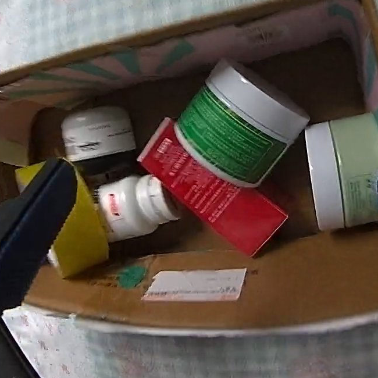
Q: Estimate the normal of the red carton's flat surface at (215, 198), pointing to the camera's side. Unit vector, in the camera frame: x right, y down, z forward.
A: (-0.41, 0.23, -0.88)
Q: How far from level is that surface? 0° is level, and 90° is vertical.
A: 4°
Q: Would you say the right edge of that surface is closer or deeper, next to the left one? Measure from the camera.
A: Closer
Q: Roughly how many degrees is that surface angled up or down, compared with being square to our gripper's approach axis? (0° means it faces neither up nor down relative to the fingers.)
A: 21° up
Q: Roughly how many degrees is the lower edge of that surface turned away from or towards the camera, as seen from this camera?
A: 16° away
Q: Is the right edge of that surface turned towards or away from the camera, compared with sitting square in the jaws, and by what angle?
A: 19° towards
